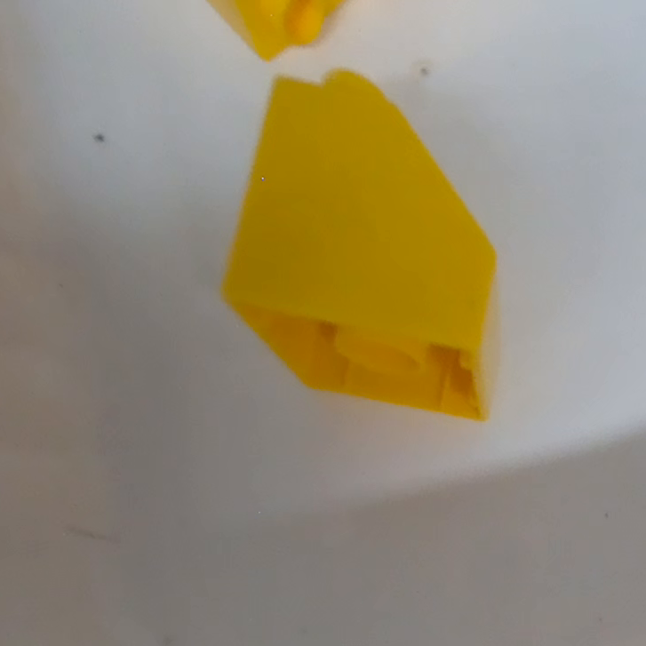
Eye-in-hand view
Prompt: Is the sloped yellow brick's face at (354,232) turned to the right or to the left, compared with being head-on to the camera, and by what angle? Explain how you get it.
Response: Normal (right, down, forward): x=-0.23, y=-0.36, z=-0.90
Result: left by 11 degrees

